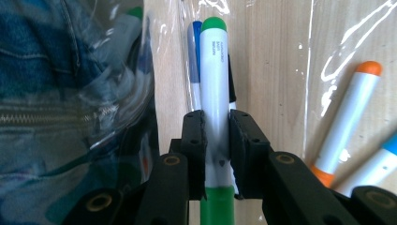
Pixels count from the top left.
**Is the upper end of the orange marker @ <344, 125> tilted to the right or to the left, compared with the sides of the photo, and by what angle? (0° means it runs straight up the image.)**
26° right

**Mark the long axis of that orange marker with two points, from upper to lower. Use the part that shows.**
<374, 61> and <317, 181>

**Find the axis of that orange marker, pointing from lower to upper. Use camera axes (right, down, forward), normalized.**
[0.27, -0.93, -0.24]

